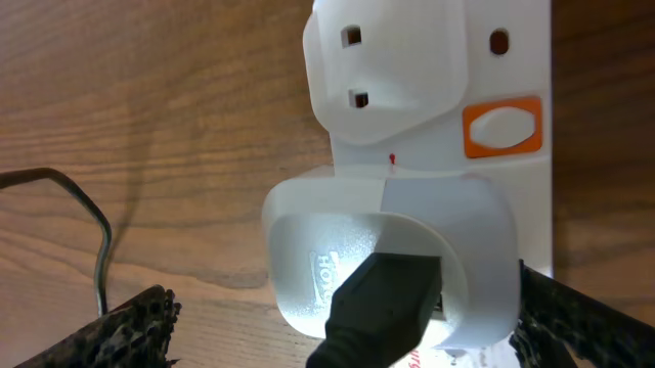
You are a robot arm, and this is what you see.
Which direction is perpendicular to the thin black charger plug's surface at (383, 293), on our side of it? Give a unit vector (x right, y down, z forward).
x=-0.09, y=-0.97, z=-0.21
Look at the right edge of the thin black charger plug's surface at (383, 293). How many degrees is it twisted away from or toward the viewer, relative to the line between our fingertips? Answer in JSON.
{"direction": "toward", "degrees": 5}
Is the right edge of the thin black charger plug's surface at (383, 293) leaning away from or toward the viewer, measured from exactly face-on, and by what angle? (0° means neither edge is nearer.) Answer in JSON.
{"direction": "toward", "degrees": 3}
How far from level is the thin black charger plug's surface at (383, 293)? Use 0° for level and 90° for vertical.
90°
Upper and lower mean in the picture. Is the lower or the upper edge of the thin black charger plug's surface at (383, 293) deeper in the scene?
upper
